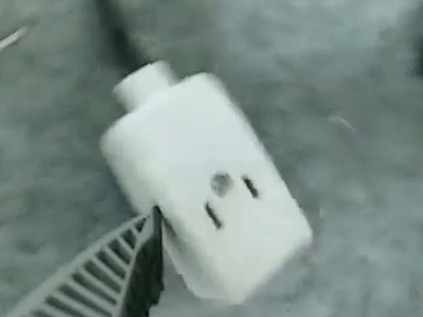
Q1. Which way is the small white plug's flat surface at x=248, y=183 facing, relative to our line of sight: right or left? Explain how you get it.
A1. Normal (right, down, forward): [0.33, -0.08, -0.94]
Result: right

